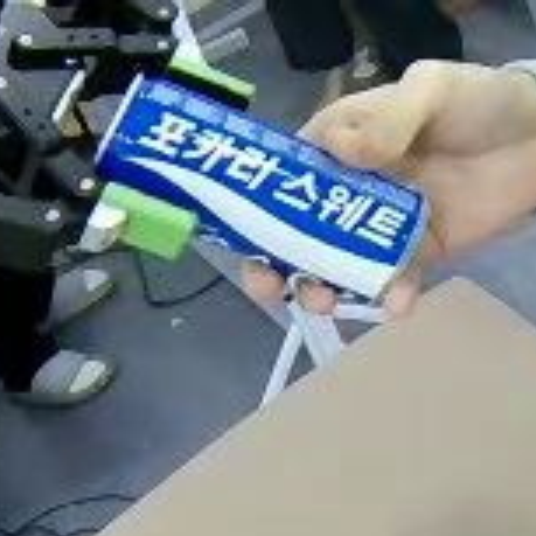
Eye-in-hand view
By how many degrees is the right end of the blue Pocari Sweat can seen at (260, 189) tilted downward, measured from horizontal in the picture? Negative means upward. 24
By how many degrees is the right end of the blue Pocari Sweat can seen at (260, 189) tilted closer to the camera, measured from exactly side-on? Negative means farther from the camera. -3
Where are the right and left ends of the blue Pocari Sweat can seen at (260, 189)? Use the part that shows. (409, 259) and (110, 124)
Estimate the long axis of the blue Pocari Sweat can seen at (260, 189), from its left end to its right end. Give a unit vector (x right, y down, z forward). (0.90, 0.43, 0.09)
